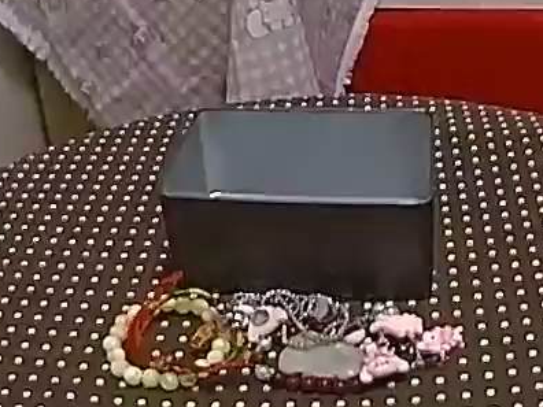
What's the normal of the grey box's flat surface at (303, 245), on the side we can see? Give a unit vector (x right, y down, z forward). (-0.19, 0.58, -0.79)
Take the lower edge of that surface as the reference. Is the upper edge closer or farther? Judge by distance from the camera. closer
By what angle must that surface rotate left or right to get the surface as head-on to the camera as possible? turn it right by 12°
